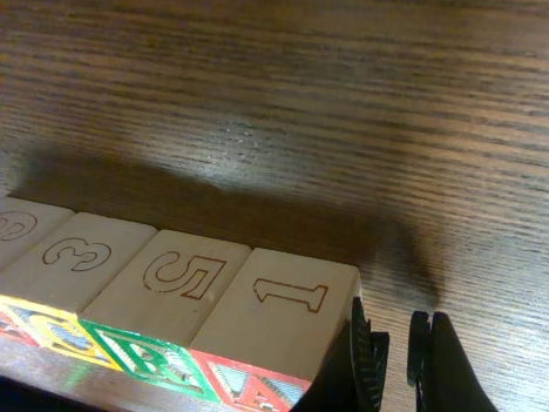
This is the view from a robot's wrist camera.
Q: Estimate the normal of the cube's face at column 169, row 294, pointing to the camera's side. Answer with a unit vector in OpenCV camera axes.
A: [-0.17, -0.74, -0.65]
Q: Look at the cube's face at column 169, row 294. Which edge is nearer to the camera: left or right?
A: The right edge
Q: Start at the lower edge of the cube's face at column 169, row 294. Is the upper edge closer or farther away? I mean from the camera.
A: Farther away
